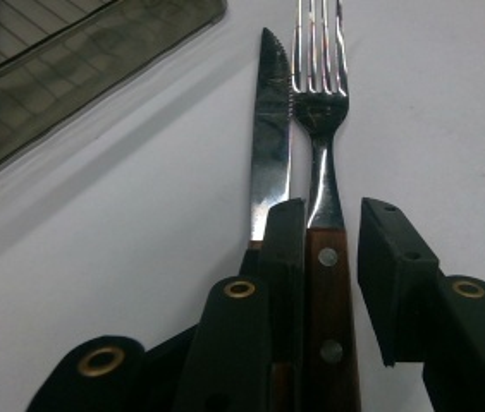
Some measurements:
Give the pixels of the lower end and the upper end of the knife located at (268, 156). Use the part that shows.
(257, 274) and (279, 29)
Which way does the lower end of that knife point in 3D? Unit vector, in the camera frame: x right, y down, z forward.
(-0.11, 0.90, -0.42)
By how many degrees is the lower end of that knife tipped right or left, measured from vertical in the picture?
Left by 5°
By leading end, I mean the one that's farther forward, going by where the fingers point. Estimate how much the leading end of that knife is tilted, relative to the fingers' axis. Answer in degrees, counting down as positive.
-47
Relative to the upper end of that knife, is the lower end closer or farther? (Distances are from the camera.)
Closer
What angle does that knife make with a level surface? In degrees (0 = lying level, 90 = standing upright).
1°
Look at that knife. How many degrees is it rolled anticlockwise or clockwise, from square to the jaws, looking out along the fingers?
Clockwise by 3°
